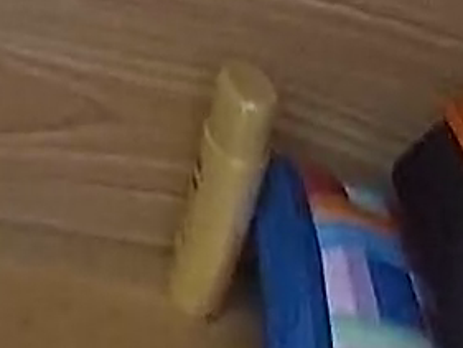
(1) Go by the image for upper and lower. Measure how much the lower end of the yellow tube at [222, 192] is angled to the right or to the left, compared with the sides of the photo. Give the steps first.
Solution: Ends: lower [188, 317]; upper [251, 65]
Result: 14 degrees left
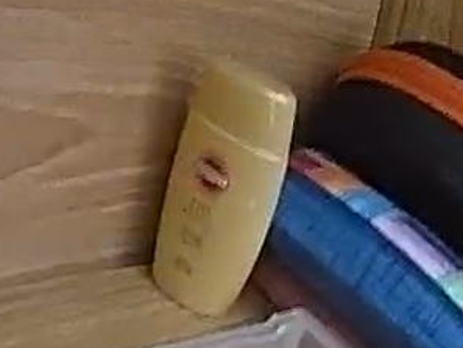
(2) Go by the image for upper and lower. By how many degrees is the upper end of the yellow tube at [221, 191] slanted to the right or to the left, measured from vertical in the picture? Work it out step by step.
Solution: Ends: upper [247, 68]; lower [189, 313]
Result: 13 degrees right
